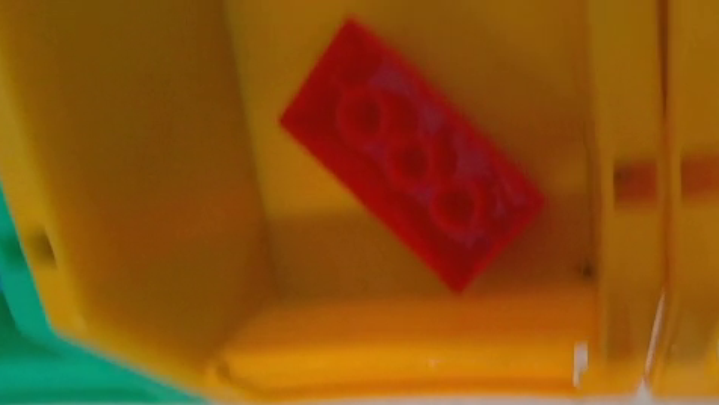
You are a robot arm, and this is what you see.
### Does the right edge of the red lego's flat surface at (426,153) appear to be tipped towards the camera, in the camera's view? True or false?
True

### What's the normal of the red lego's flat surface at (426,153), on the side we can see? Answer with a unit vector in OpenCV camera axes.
(-0.26, 0.02, -0.96)

